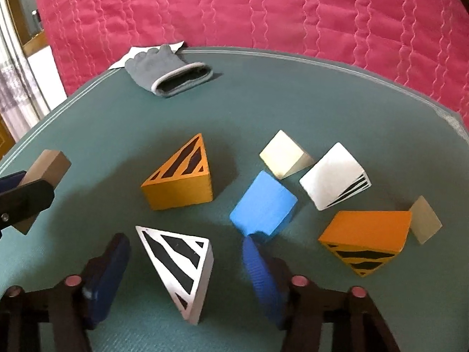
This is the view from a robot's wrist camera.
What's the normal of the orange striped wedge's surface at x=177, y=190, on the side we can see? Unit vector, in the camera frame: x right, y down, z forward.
(0.22, 0.72, -0.66)
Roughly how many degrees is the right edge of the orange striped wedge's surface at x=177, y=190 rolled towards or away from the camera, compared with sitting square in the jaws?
4 degrees away
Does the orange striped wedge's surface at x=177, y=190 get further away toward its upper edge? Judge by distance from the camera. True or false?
False
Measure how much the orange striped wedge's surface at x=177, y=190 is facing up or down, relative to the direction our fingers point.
32 degrees down
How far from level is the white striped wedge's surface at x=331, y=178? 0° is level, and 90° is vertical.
46 degrees
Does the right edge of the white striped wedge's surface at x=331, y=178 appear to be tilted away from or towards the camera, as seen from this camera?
Towards
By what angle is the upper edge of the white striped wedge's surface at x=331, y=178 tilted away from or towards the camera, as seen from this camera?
12 degrees away
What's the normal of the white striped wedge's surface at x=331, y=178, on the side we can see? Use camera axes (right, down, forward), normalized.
(-0.65, -0.20, -0.73)
